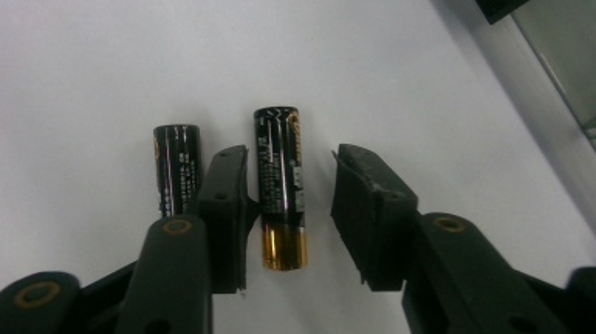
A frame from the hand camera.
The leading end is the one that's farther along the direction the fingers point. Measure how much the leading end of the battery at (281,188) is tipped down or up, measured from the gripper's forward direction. 74 degrees up
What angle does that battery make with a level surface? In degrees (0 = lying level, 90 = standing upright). 0 degrees
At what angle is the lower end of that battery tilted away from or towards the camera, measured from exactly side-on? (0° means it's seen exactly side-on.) 4 degrees away from the camera
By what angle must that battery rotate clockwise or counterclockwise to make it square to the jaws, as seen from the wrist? turn it 4 degrees clockwise
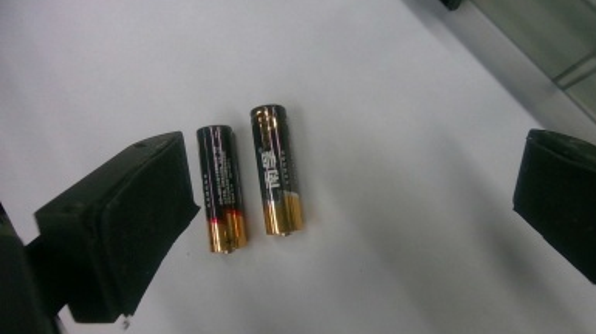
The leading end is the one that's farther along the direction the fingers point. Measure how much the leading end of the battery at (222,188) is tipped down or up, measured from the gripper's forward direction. 66 degrees up
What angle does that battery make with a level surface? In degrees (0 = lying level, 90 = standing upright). 2 degrees
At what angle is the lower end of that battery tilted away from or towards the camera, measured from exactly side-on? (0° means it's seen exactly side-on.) 3 degrees towards the camera
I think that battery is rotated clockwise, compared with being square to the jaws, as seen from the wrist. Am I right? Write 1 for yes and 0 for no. 0
